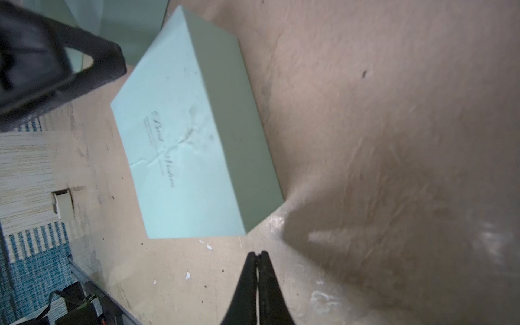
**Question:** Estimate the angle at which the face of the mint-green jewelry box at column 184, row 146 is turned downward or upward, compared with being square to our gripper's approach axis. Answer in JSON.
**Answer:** {"direction": "up", "degrees": 14}

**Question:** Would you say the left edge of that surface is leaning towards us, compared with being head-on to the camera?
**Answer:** no

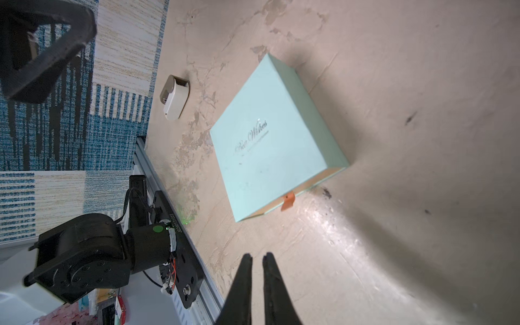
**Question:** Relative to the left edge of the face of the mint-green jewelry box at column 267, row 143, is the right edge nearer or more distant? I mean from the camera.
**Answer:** nearer

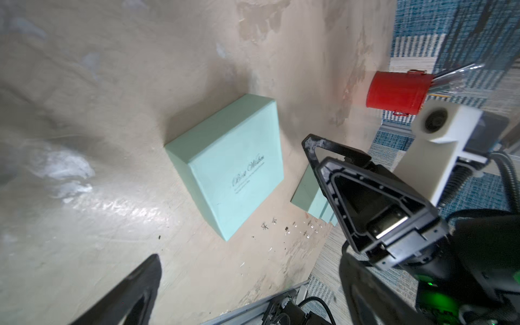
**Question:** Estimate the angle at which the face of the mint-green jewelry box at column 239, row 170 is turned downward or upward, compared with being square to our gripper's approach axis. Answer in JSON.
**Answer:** {"direction": "up", "degrees": 2}

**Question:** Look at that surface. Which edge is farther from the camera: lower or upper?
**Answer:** lower

